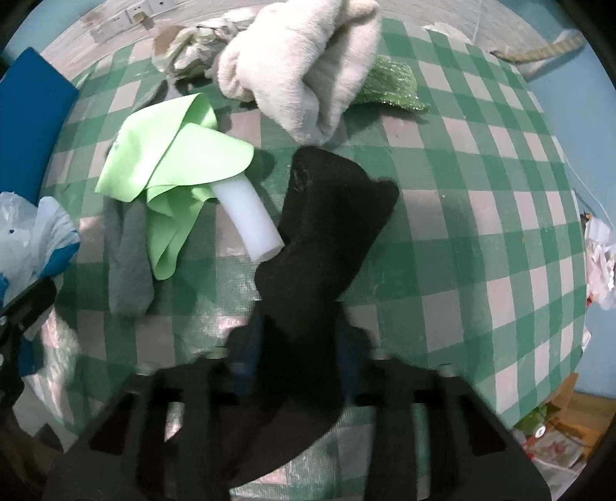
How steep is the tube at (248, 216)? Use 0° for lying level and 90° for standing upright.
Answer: 8°
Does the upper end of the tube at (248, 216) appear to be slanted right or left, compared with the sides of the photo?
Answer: left
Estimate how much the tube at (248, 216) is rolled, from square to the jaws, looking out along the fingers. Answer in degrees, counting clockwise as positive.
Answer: -29
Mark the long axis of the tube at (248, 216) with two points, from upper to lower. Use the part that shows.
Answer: (228, 174) and (270, 258)
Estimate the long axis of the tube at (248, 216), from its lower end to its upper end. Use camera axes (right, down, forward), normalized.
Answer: x=-0.47, y=-0.88, z=-0.01
